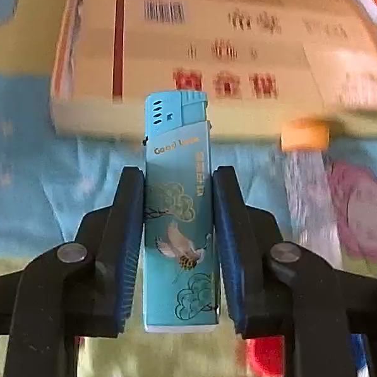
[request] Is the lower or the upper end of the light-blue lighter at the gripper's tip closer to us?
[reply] the lower end
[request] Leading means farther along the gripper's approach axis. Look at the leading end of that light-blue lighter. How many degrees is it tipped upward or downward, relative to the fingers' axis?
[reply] upward by 41°
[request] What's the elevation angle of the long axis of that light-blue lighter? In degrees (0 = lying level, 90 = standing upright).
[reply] 10°
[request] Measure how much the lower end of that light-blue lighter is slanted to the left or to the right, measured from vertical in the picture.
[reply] to the right by 1°
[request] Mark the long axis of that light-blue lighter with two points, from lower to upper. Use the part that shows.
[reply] [181, 331] and [177, 91]
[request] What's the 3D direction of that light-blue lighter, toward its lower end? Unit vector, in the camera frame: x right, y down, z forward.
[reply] x=0.03, y=0.95, z=-0.30
